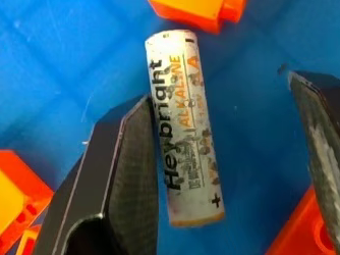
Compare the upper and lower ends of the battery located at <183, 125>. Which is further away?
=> the upper end
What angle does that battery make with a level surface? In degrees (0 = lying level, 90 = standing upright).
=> 5°
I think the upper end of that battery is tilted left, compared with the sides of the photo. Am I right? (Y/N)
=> Y
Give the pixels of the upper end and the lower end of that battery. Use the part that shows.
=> <167, 30> and <201, 225>
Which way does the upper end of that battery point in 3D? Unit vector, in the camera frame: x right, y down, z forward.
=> [-0.16, -0.98, 0.15]
